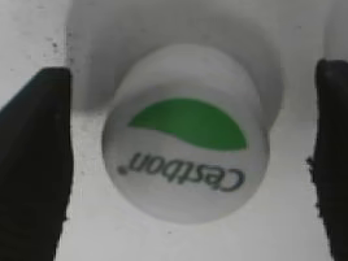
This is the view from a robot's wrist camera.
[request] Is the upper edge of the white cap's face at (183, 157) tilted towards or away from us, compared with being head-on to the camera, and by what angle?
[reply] 34° towards
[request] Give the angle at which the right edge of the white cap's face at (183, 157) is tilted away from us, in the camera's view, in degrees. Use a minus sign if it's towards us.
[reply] -8
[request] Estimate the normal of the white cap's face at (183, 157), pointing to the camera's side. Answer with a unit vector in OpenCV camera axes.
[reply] x=-0.12, y=0.53, z=-0.84
